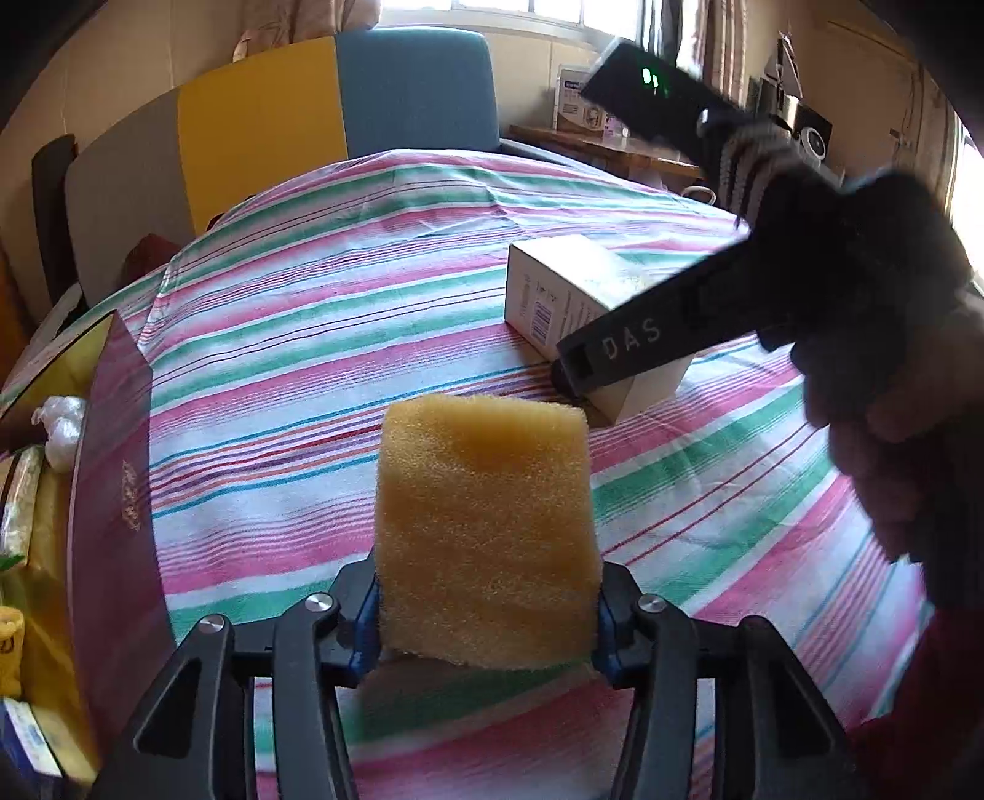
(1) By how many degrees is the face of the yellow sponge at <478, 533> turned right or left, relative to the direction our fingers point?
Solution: 3 degrees left.
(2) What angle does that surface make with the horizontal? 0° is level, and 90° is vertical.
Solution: 27 degrees.
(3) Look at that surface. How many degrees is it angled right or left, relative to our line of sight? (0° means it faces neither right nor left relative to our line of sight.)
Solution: 3 degrees left.
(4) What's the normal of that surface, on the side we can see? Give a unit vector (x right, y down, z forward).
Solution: (-0.02, -0.30, -0.95)
